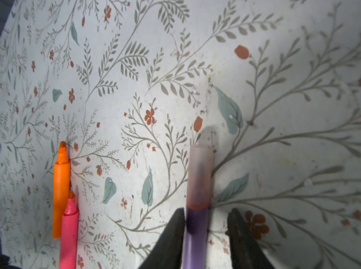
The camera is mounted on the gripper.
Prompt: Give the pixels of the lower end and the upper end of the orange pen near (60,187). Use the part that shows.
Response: (57,238) and (63,141)

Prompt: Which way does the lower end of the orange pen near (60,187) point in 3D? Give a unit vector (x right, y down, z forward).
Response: (-0.12, 0.99, 0.10)

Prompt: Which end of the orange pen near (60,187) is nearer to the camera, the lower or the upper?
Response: Upper.

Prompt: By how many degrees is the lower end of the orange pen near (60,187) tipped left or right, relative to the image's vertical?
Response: Left by 4 degrees.

